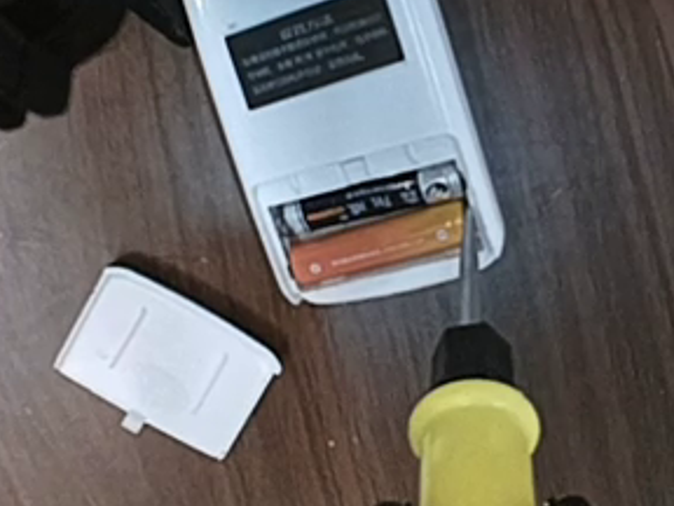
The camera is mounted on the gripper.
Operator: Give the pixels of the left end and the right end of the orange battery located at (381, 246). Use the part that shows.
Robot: (292, 269) and (469, 222)
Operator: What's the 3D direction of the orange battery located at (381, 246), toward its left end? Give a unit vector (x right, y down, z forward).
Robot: x=-0.92, y=0.25, z=0.32
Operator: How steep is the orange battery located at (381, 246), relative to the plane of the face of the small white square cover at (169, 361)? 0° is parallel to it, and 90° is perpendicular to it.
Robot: 20°
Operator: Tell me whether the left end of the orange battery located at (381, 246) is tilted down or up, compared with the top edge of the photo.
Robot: down
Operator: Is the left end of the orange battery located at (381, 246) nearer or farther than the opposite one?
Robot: farther
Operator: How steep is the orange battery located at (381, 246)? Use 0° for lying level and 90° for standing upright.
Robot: 23°
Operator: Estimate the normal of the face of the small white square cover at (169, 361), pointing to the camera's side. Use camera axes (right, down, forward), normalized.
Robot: x=0.10, y=0.21, z=-0.97
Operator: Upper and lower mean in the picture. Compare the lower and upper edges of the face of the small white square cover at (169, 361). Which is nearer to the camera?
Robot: the upper edge
